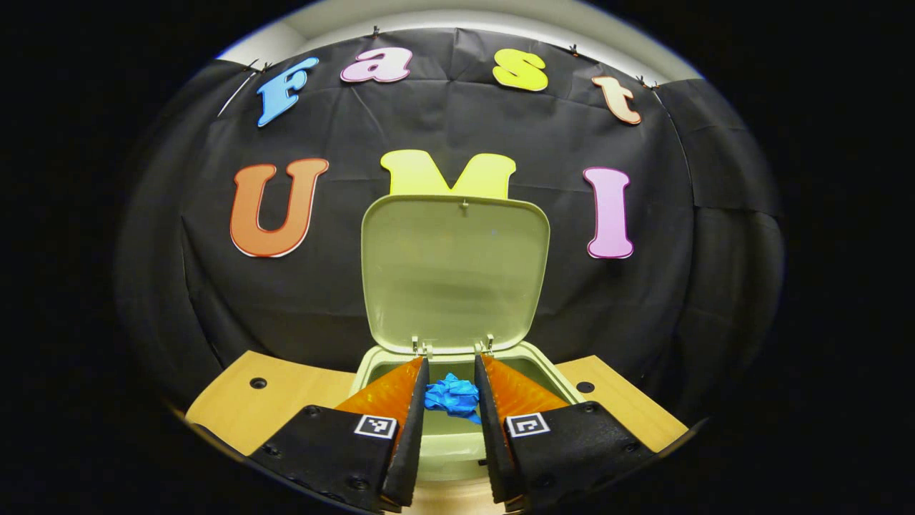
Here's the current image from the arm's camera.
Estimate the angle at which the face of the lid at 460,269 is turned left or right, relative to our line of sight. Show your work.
Normal (right, down, forward): [0.12, 0.25, -0.96]
Result: right by 8°

